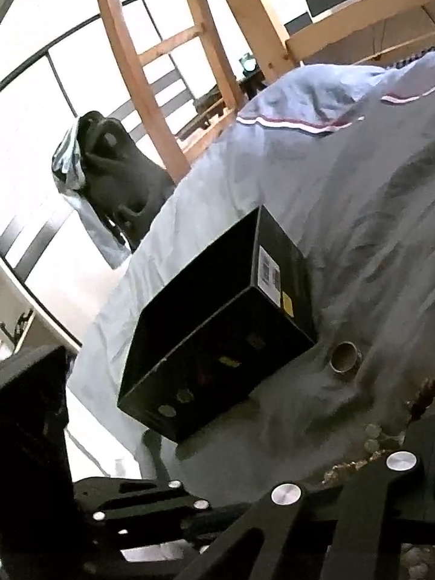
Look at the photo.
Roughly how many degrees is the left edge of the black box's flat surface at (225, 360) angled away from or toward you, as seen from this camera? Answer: Away from me by 7°
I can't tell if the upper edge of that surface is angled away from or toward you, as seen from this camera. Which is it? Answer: Toward me
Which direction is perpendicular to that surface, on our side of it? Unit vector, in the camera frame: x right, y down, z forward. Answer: [-0.14, 0.56, -0.82]
